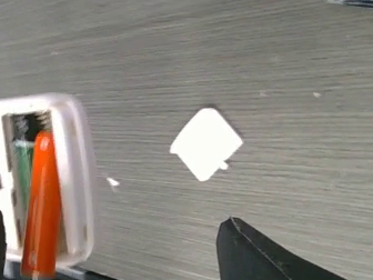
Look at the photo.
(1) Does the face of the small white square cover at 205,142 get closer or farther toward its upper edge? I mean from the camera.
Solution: closer
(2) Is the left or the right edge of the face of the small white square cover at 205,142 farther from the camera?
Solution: the left edge
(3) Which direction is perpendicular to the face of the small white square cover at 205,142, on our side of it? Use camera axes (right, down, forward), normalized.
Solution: (-0.55, 0.28, -0.78)
